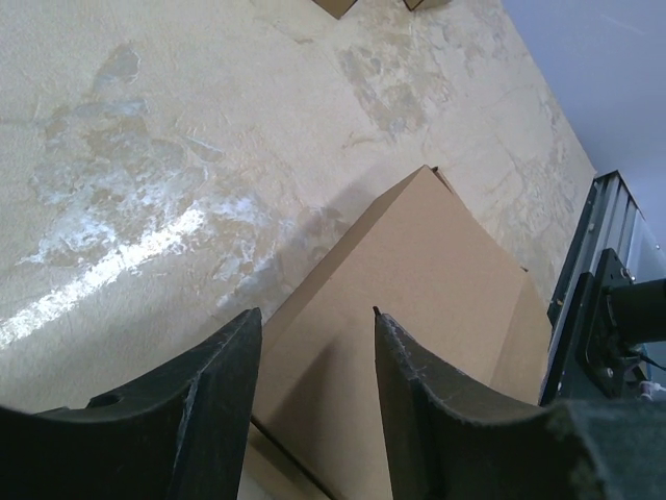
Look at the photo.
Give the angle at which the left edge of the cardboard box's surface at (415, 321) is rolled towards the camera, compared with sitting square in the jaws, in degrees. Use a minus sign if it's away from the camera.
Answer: 31
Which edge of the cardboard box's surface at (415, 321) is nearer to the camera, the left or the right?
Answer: the left edge
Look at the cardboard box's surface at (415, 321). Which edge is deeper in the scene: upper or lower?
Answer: the upper edge
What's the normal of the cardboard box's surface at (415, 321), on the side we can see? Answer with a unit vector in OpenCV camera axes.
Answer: [0.51, -0.36, -0.78]
